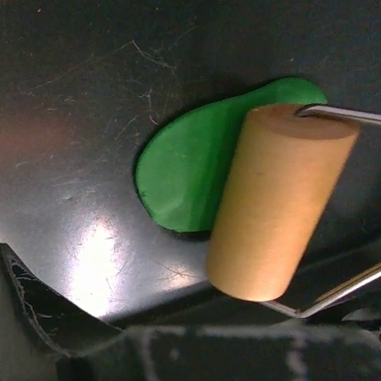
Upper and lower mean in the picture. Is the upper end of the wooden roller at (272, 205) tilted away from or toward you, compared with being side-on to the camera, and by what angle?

32 degrees toward me

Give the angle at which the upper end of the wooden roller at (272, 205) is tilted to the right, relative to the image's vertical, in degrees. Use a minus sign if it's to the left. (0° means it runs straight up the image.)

16

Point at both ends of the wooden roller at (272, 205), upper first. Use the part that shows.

(301, 105) and (245, 300)

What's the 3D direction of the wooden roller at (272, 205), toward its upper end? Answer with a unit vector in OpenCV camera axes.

x=0.12, y=-0.86, z=-0.50

